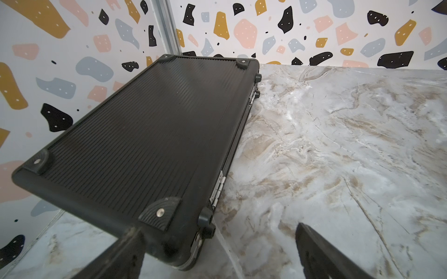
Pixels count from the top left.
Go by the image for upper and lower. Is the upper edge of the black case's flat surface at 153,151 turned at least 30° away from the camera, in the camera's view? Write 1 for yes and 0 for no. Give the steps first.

Normal (right, down, forward): x=-0.06, y=-0.67, z=-0.74
Result: 1

